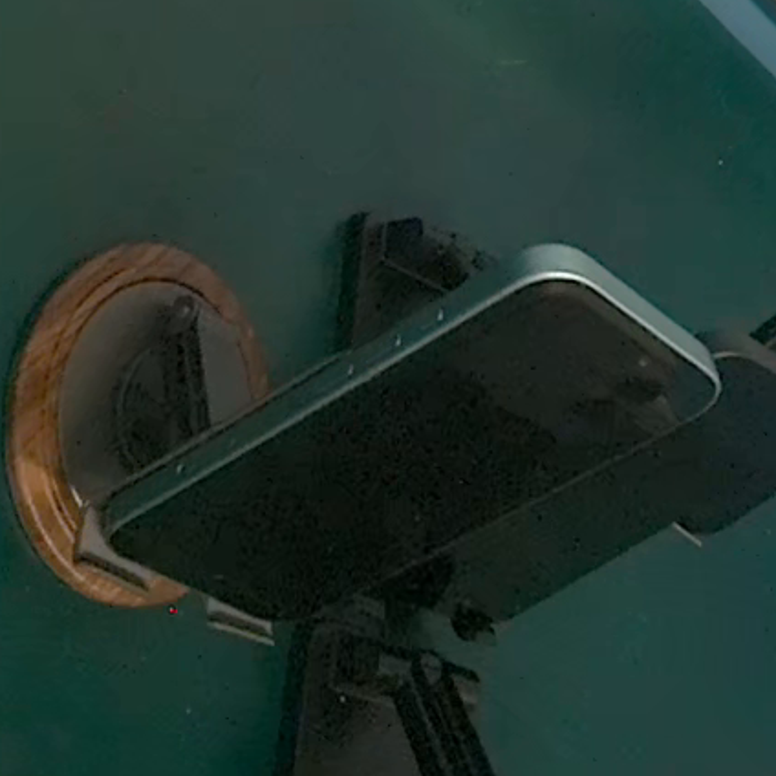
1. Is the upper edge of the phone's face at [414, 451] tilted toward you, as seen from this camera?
Yes
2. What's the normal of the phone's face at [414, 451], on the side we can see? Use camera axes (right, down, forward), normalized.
(0.08, 0.84, -0.53)
